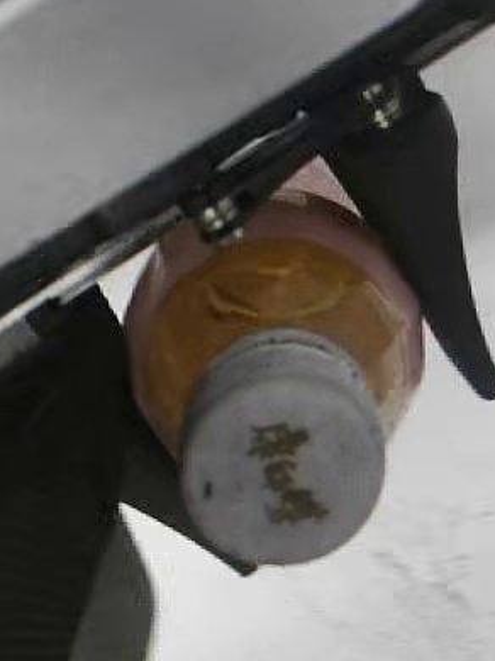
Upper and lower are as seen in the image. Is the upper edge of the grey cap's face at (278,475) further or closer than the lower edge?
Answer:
Closer
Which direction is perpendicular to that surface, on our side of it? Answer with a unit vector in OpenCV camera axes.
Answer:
[-0.03, 0.24, -0.97]
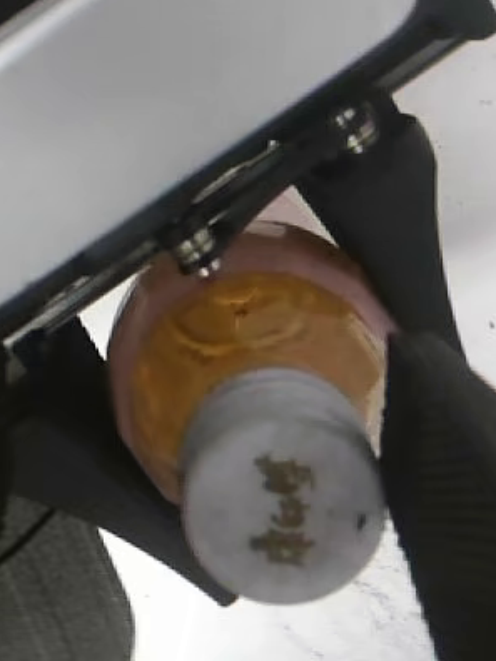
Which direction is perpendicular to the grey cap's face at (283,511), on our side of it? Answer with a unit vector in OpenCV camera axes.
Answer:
[0.02, 0.21, -0.98]
